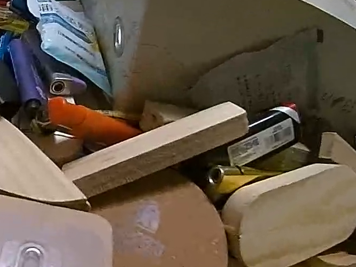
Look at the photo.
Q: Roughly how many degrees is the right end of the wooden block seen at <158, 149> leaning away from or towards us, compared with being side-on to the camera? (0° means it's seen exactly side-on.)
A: Away from us by 14 deg
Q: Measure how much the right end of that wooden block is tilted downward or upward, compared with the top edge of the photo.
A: Upward by 22 deg
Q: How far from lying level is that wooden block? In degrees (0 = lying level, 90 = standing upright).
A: 22 deg
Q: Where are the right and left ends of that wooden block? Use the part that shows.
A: <245, 113> and <68, 184>
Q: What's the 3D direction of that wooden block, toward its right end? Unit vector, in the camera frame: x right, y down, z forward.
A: x=0.89, y=-0.35, z=0.30
